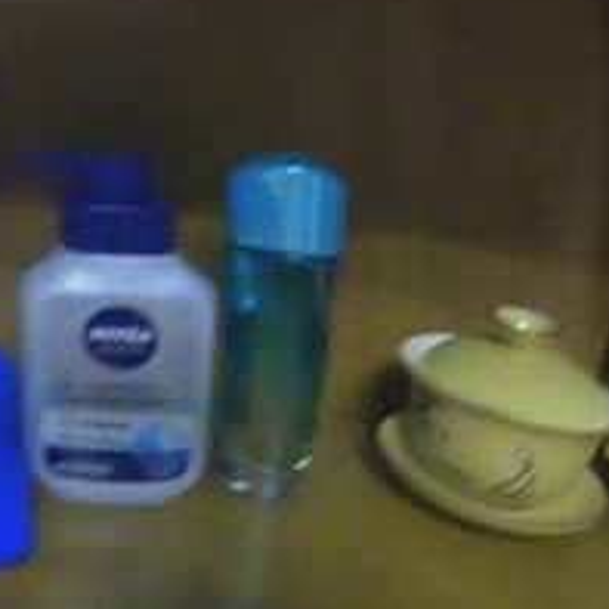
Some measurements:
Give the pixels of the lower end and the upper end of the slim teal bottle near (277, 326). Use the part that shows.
(258, 501) and (283, 154)
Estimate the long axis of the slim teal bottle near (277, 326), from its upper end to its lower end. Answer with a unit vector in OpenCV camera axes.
[-0.12, 0.93, 0.35]
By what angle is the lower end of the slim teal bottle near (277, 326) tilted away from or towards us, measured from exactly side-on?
23 degrees away.
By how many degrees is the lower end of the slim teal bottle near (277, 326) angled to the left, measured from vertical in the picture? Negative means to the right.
4
